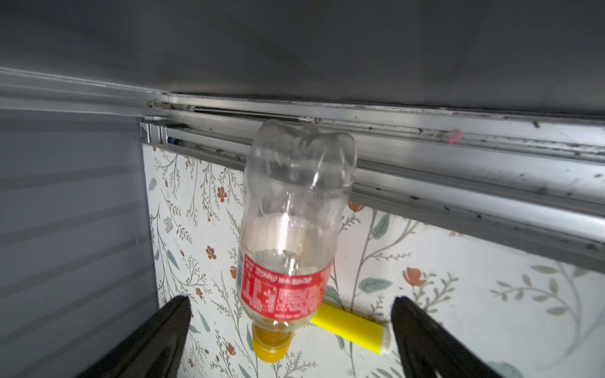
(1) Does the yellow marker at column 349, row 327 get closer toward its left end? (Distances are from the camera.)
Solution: Nope.
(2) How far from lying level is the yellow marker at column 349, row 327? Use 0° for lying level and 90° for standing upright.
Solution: 0°.
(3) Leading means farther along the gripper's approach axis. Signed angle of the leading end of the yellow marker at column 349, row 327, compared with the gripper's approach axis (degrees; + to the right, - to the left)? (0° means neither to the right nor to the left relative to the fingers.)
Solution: -58
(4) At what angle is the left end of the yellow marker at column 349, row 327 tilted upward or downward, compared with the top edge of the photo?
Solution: 25° upward.
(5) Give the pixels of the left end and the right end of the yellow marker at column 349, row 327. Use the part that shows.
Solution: column 313, row 310 and column 390, row 346
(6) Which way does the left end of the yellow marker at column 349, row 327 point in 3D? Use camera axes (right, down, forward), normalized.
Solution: x=-0.87, y=-0.11, z=0.49
